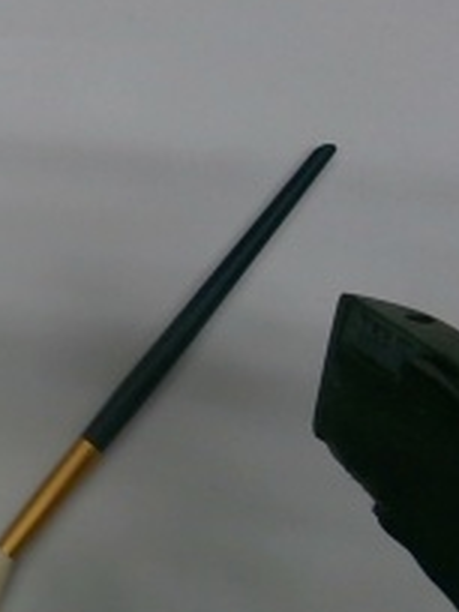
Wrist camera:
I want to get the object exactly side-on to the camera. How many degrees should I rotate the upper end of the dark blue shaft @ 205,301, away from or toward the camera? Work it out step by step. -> Ends: upper 330,144; lower 91,444
Axis, lower to upper (right, down, forward): [0.57, -0.76, 0.32]
Result: Turn it toward the camera by 20°
